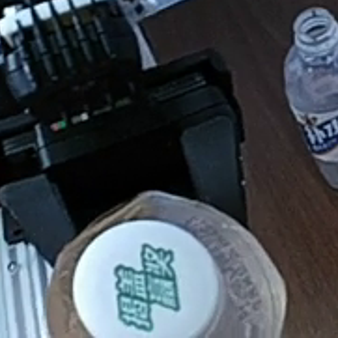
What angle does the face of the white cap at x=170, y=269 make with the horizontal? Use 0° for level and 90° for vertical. 24°
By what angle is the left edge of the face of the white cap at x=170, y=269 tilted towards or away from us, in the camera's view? 4° away
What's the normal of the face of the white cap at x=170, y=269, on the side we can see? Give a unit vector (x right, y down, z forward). x=-0.08, y=-0.25, z=-0.97
